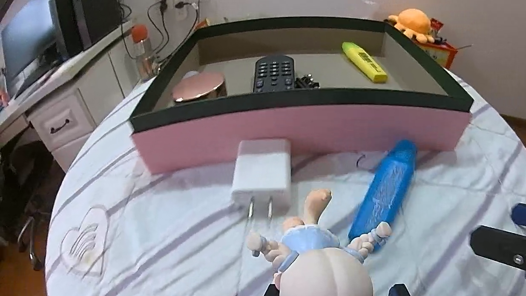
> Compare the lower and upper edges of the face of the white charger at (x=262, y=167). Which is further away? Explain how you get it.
Normal (right, down, forward): x=-0.10, y=-0.73, z=-0.68
Result: upper
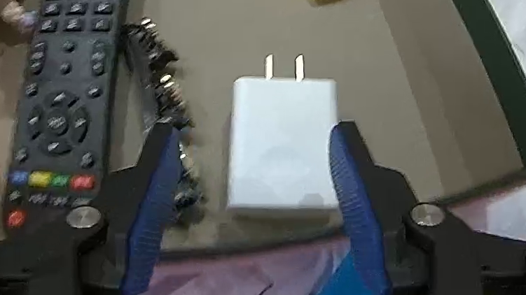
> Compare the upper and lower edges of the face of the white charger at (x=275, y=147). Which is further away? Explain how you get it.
Normal (right, down, forward): x=0.03, y=-0.31, z=-0.95
Result: upper
